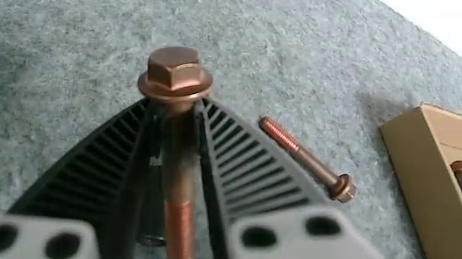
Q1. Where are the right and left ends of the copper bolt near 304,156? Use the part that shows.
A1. 352,198 and 260,119

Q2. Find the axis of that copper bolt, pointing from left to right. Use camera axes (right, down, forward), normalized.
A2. (0.75, 0.64, 0.14)

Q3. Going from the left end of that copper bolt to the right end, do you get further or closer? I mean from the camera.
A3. Further

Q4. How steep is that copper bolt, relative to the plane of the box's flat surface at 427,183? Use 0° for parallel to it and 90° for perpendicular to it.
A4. 53°

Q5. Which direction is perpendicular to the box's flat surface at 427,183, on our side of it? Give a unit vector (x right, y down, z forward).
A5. (-0.83, -0.16, -0.54)

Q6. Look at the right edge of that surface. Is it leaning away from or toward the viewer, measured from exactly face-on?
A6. Toward

